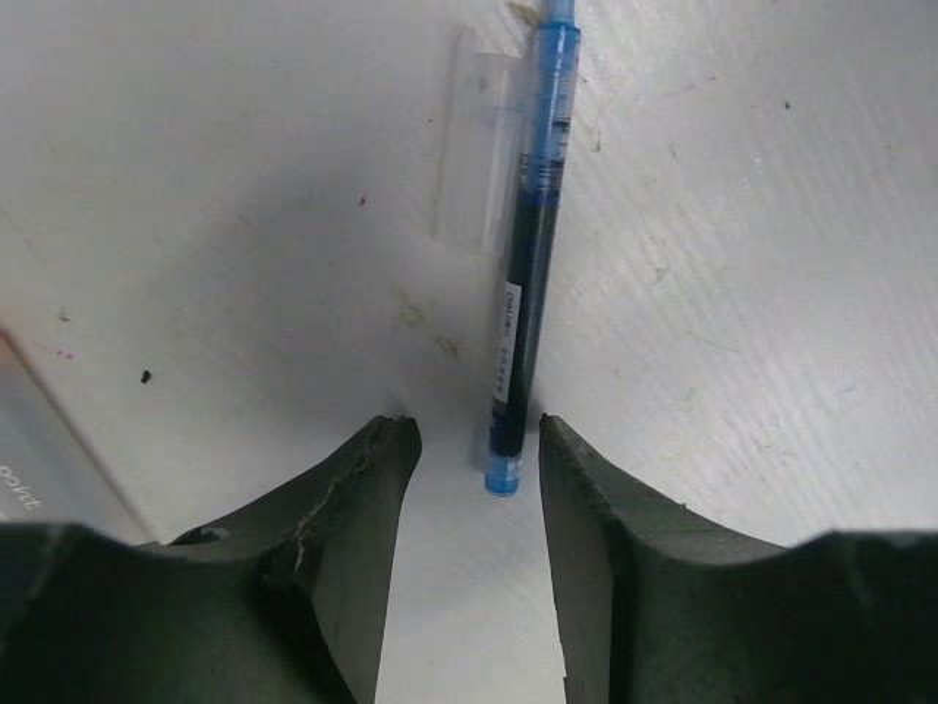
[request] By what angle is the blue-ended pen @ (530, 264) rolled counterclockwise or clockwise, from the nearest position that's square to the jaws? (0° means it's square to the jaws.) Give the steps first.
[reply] Ends: upper (567, 0); lower (497, 495)
Axis, lower to upper (right, down, forward): (0.10, -0.93, -0.35)
Fingers: (0.01, -0.76, 0.65)
Result: Clockwise by 7°.
